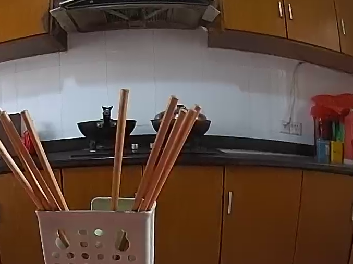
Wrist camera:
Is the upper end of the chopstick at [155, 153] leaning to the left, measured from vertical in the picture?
No.
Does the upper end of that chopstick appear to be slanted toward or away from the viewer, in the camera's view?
Toward the viewer.
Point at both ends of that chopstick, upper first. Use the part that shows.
[176, 96] and [135, 210]
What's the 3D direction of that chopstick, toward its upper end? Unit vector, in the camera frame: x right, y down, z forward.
x=0.33, y=-0.87, z=-0.36
